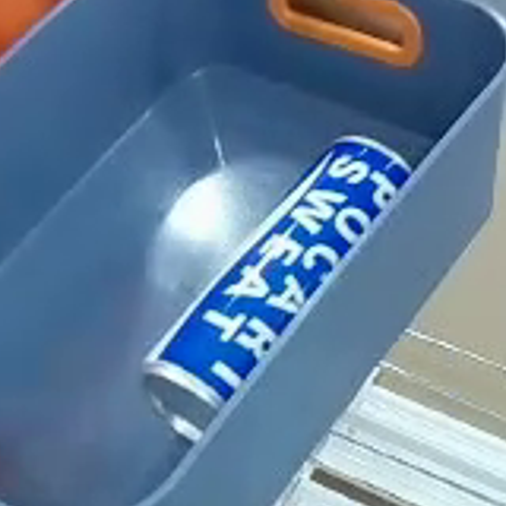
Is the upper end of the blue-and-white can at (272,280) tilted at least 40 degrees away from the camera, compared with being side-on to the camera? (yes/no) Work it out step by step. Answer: Ends: upper (388,146); lower (159,416)
Axis, lower to upper (right, down, forward): x=0.58, y=-0.67, z=0.46
Result: No.
